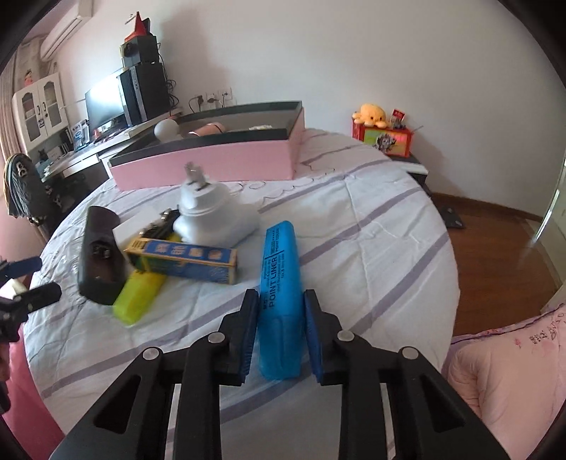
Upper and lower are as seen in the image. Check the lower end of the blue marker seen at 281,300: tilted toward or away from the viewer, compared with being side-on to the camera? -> toward the viewer
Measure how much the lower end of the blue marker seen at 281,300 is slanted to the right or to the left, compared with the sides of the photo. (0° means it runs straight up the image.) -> 0 deg
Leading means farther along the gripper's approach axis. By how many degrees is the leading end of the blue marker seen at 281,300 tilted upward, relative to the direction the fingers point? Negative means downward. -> 30
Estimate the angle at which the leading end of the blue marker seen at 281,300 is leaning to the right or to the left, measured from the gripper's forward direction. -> 0 deg
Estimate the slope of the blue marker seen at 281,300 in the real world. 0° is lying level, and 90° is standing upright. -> 2 deg
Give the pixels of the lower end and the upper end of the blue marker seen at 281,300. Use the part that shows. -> 281,379 and 281,220
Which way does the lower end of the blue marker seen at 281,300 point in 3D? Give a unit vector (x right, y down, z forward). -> (0.01, 0.66, -0.75)
